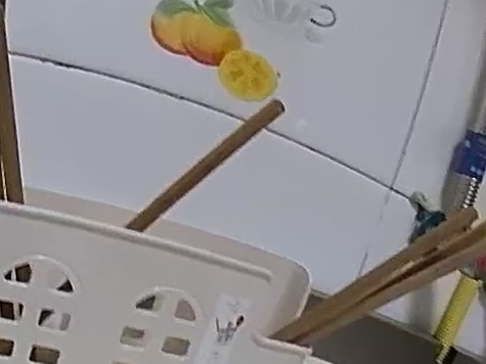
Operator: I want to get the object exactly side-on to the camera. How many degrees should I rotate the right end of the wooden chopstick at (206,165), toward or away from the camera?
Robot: turn it 6° away from the camera
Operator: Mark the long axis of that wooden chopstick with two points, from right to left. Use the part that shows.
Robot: (281,102) and (131,232)
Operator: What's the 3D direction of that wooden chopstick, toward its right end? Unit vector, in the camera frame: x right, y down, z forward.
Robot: (0.75, -0.66, -0.07)
